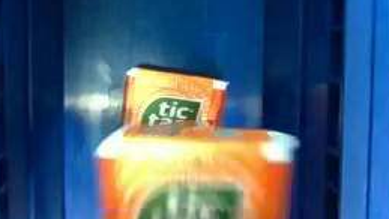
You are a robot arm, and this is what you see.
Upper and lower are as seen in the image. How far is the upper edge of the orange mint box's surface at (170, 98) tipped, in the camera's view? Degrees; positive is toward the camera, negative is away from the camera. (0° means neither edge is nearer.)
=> -10
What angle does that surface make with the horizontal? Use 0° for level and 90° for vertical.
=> 14 degrees
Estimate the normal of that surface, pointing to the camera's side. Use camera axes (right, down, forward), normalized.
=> x=0.04, y=-0.15, z=-0.99
